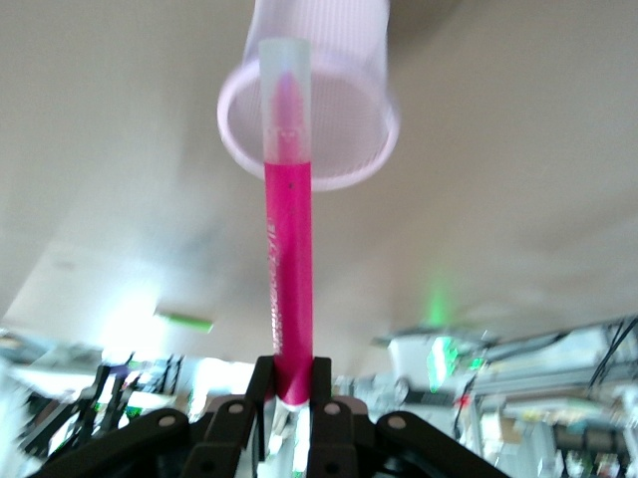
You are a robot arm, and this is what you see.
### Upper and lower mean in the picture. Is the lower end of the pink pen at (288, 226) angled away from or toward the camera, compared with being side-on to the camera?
Away.

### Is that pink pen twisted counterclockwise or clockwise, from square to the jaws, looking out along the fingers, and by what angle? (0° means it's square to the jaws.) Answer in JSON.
{"direction": "none", "degrees": 0}

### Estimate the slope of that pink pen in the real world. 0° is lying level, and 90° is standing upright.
42°.

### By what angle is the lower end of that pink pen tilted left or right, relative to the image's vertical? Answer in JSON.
{"direction": "right", "degrees": 2}

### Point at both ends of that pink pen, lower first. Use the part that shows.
(295, 407) and (282, 39)

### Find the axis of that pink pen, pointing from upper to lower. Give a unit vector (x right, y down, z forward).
[0.01, 0.94, 0.33]

